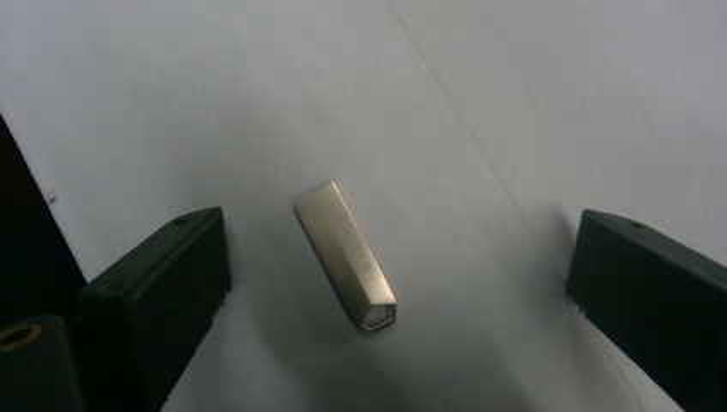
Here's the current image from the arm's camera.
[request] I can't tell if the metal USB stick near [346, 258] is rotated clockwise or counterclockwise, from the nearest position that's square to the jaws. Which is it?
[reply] CCW
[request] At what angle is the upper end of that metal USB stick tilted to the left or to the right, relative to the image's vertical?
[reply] 27 deg left
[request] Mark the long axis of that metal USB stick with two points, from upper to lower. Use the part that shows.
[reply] [311, 191] and [382, 328]
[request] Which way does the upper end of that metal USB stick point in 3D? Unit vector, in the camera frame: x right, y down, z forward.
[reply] (-0.47, -0.87, 0.14)
